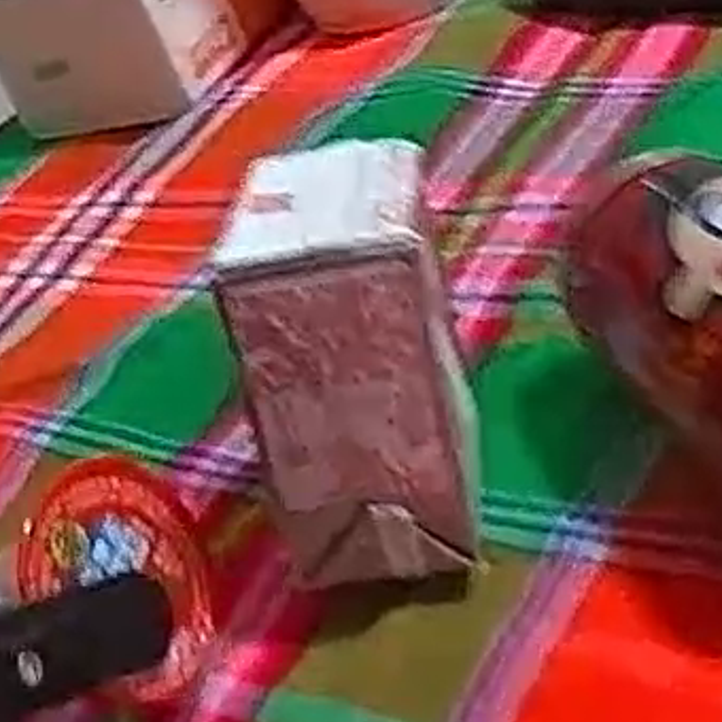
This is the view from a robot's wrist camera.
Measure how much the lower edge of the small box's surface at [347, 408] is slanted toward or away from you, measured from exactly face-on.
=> Away from me by 31 deg
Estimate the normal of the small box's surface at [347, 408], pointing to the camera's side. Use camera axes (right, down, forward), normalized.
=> x=-0.09, y=0.48, z=-0.87
